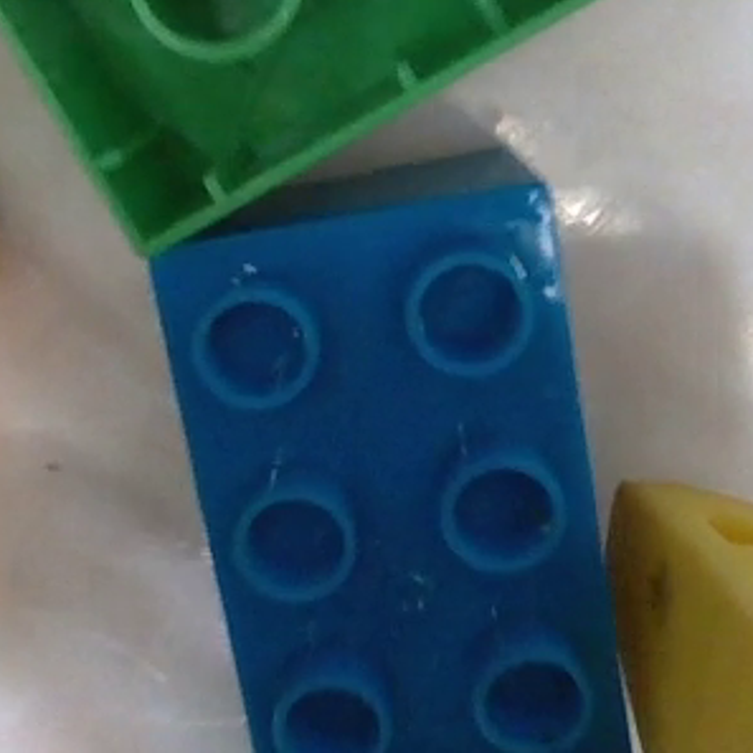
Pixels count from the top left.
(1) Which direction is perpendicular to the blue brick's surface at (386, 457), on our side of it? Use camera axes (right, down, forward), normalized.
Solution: [0.02, 0.37, -0.93]
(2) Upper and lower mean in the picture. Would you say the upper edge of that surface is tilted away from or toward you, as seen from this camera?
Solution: Toward
